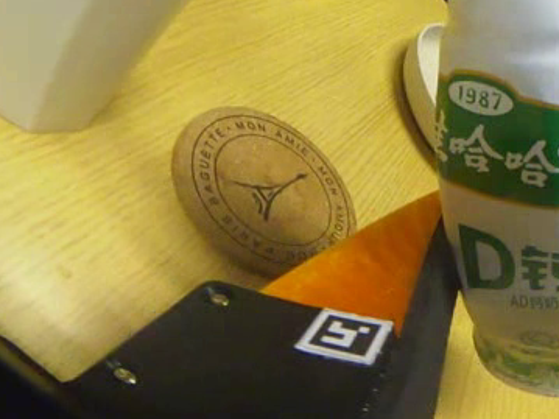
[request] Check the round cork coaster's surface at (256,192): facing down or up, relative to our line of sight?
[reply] Up
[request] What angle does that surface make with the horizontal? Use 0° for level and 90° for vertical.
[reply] 1 deg
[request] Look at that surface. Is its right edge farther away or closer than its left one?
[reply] Farther away
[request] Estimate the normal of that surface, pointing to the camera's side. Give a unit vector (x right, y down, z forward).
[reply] x=0.50, y=-0.42, z=-0.76
